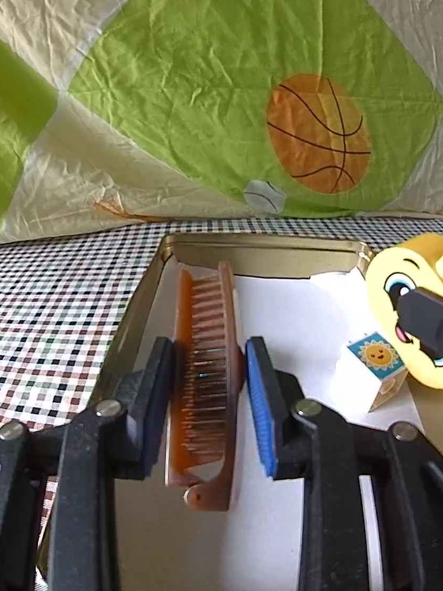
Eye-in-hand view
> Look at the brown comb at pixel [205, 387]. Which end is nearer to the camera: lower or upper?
Lower.
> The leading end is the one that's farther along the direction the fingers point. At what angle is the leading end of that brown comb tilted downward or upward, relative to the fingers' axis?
39 degrees up.
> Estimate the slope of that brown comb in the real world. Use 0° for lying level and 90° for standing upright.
24 degrees.
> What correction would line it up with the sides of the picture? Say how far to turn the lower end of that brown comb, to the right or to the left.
Turn it 3 degrees right.
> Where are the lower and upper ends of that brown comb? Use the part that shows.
[197, 510] and [212, 261]
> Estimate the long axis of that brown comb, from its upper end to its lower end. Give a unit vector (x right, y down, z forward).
(-0.03, 0.86, -0.50)
